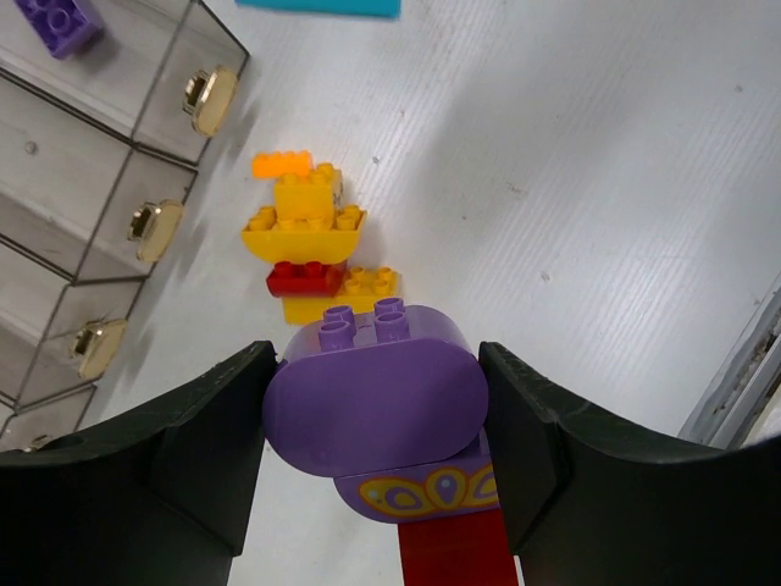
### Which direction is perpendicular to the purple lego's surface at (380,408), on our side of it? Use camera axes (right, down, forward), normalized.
[0.00, 0.23, -0.97]

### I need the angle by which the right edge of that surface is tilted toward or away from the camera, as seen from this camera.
1° toward

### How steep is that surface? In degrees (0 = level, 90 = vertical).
12°

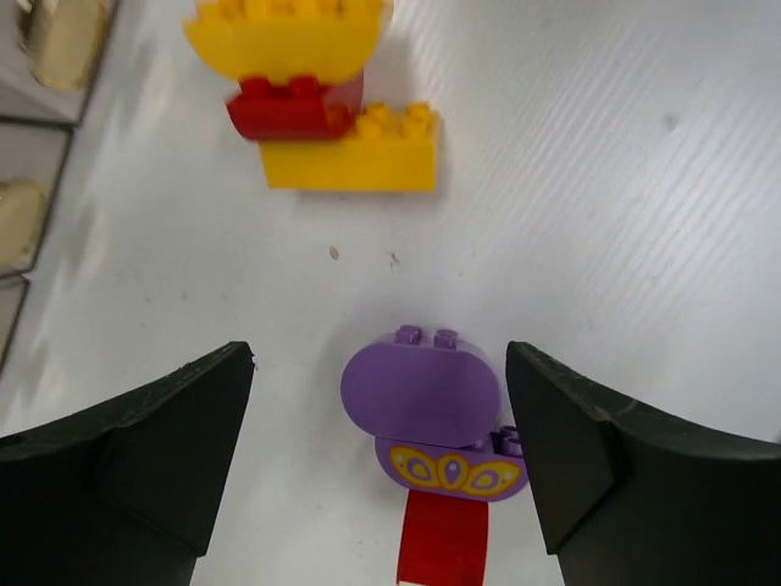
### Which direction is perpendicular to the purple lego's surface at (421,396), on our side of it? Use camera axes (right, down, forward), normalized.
[-0.23, 0.10, -0.97]

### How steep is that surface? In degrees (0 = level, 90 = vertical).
8°

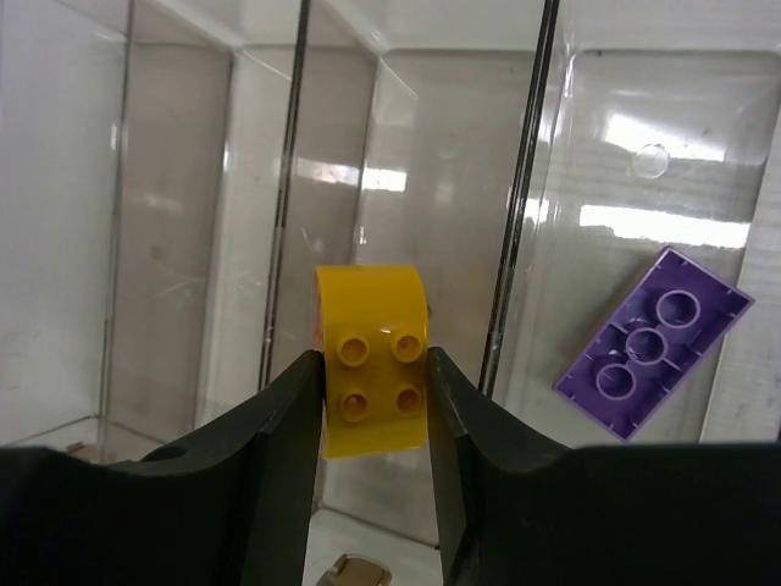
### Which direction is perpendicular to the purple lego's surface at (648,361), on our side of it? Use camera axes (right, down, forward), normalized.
[-0.31, 0.05, -0.95]

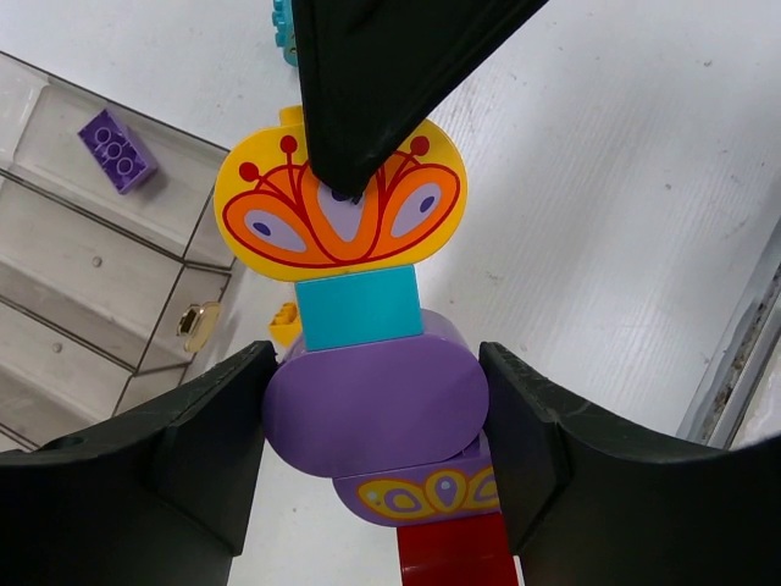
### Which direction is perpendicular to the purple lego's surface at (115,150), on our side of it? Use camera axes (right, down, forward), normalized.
[-0.10, -0.08, -0.99]

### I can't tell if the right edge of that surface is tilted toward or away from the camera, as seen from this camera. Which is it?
toward

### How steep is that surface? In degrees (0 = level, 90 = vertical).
3°

